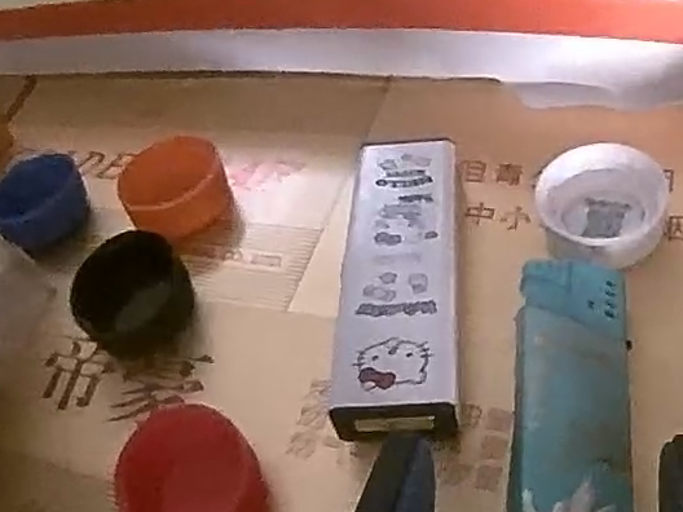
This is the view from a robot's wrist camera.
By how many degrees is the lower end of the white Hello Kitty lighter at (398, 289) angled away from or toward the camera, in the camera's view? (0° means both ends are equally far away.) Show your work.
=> Ends: lower (397, 443); upper (403, 136)
Axis, upper to lower (right, down, forward): (-0.07, 0.75, -0.66)
Result: 41 degrees toward the camera
